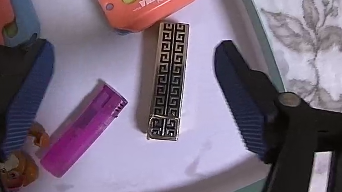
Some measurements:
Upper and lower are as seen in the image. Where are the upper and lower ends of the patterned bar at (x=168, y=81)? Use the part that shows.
(x=173, y=22) and (x=162, y=140)
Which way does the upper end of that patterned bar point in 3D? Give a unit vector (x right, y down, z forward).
(0.08, -0.99, -0.06)
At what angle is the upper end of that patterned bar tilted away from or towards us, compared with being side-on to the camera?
0 degrees.
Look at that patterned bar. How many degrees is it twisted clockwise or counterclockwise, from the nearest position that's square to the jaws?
8 degrees clockwise.
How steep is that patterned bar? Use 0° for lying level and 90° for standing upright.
1 degree.
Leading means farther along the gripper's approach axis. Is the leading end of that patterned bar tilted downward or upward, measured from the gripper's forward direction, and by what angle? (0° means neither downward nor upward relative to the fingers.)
53 degrees upward.
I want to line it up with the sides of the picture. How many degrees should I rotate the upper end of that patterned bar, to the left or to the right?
Turn it 6 degrees to the left.
